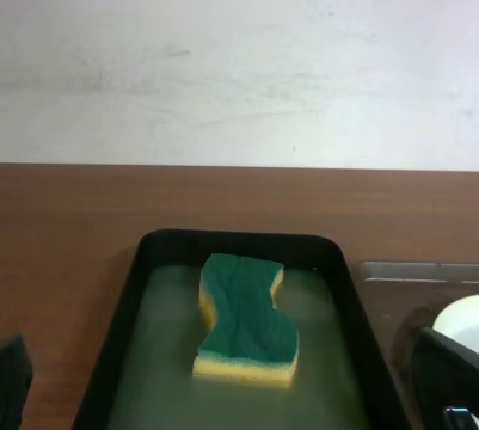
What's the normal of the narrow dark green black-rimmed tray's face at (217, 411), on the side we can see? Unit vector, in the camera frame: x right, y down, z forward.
x=0.06, y=-0.87, z=-0.50
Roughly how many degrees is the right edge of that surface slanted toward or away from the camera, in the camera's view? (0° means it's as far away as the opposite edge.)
away from the camera by 2 degrees
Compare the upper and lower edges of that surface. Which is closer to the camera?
the lower edge
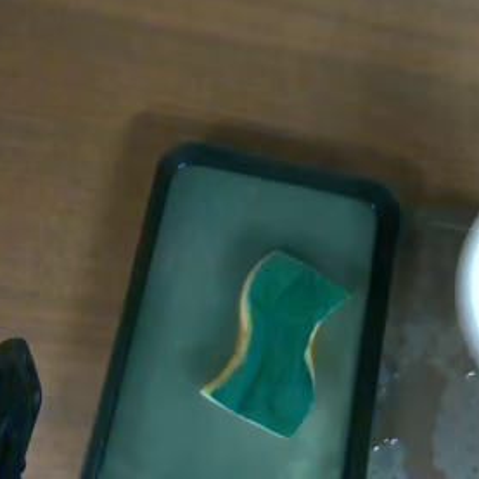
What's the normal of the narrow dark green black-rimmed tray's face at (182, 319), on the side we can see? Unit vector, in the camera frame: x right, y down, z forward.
x=0.06, y=-0.14, z=-0.99
